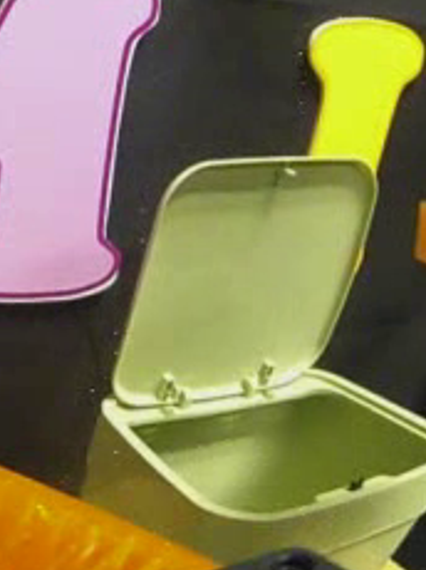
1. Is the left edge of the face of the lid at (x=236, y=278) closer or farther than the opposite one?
closer
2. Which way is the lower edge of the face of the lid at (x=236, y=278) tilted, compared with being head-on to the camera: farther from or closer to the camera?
farther from the camera
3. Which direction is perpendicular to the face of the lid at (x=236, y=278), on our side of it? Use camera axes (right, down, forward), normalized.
(0.54, 0.37, -0.76)
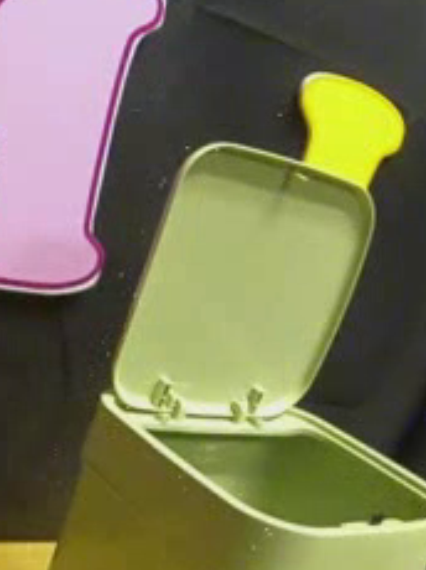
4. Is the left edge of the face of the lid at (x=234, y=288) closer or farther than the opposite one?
closer
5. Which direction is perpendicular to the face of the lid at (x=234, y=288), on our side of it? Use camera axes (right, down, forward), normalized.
(0.59, 0.31, -0.75)
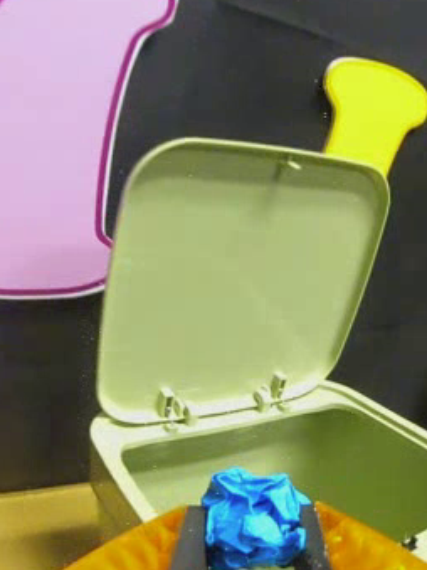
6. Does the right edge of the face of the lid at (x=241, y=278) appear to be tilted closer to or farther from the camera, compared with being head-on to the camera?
farther from the camera
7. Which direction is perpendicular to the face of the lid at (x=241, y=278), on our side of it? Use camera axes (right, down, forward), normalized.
(0.48, 0.36, -0.80)
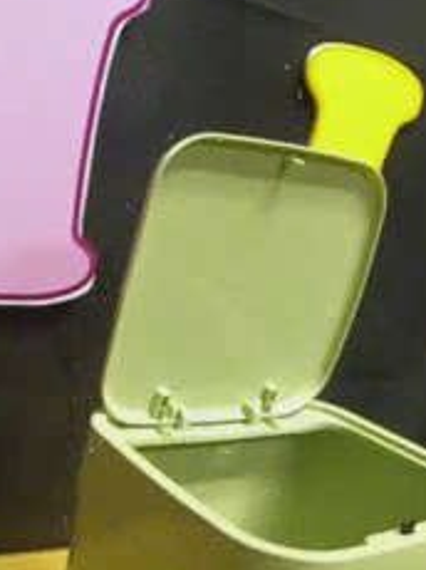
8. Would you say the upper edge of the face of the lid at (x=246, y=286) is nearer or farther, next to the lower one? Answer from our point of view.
nearer
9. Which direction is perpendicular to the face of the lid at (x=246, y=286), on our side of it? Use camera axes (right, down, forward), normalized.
(0.57, 0.30, -0.76)
